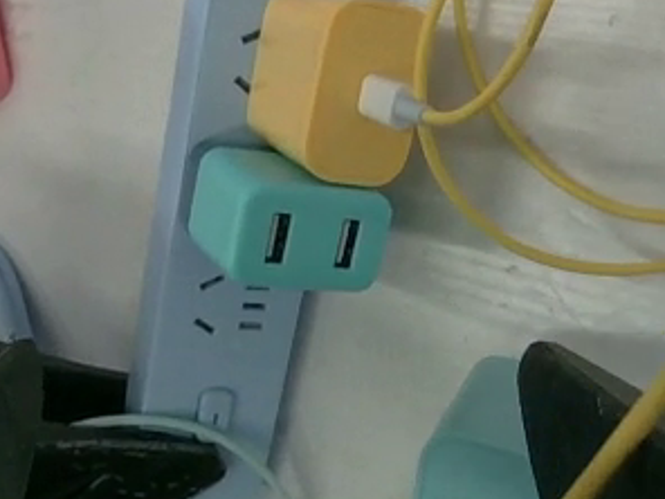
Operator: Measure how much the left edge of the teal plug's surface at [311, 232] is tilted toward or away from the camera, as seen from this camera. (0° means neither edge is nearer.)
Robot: 19 degrees toward
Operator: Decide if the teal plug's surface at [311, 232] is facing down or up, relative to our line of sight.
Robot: Down
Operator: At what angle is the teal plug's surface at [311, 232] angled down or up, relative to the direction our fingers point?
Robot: 30 degrees up
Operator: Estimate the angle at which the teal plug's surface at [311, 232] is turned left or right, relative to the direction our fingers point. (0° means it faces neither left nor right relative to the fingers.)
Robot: 20 degrees right
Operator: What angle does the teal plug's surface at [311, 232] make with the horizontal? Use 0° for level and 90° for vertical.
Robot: 57 degrees
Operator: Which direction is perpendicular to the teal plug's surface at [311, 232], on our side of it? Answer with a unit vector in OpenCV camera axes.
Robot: x=0.34, y=0.32, z=-0.89
